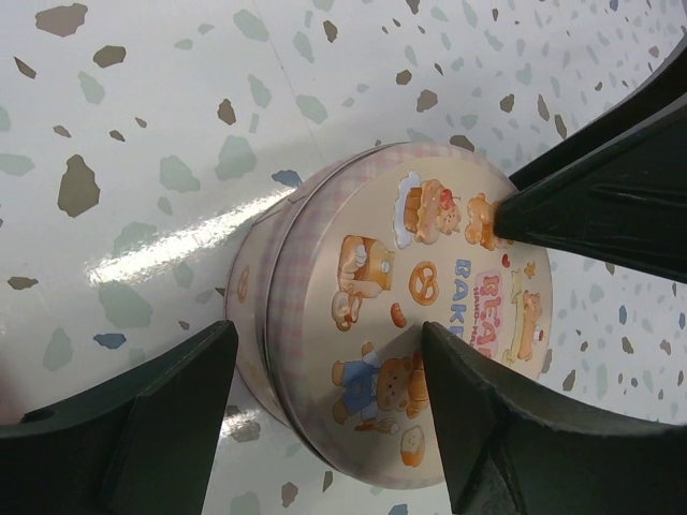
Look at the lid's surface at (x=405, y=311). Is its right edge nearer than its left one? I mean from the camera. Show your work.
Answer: Normal (right, down, forward): x=0.50, y=0.01, z=-0.86
Result: No
